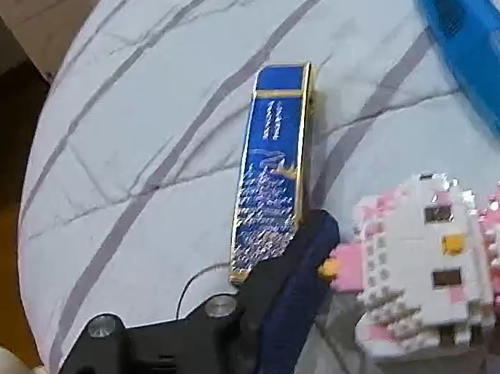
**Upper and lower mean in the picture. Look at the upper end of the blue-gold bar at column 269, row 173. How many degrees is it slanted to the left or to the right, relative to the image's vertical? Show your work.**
Ends: upper column 287, row 59; lower column 260, row 287
Result: 7° to the right

